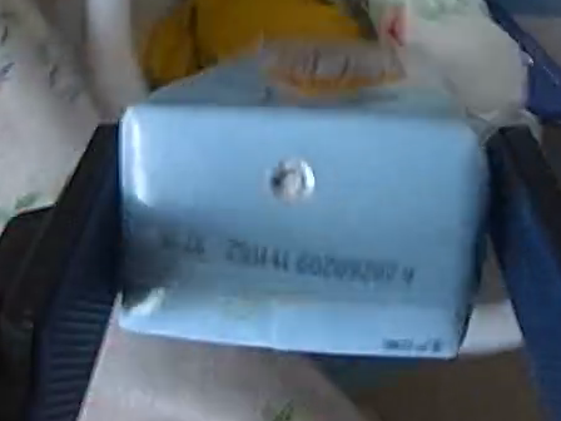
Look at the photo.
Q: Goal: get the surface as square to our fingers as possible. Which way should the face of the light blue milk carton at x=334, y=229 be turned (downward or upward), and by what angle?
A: turn it 30° down
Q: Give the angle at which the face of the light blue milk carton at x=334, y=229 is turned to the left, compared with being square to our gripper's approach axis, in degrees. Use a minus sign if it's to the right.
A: -7
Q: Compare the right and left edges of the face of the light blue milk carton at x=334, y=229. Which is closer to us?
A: left
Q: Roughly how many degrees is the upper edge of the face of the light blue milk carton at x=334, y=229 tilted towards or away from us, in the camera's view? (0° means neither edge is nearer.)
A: 6° towards
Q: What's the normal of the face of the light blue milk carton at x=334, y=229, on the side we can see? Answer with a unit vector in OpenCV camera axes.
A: (0.08, 0.08, -0.99)
